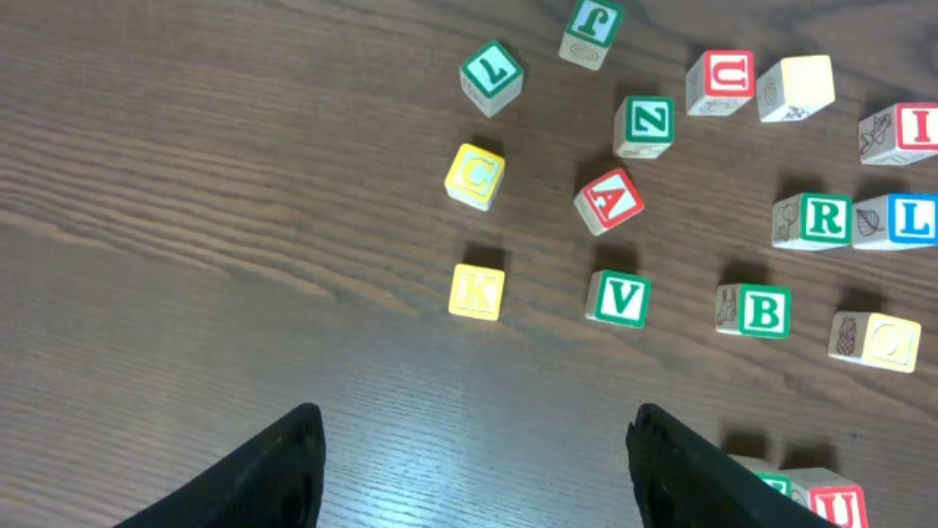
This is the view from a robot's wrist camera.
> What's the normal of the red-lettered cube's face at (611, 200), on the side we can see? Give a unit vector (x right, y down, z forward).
(-0.06, -0.04, -1.00)
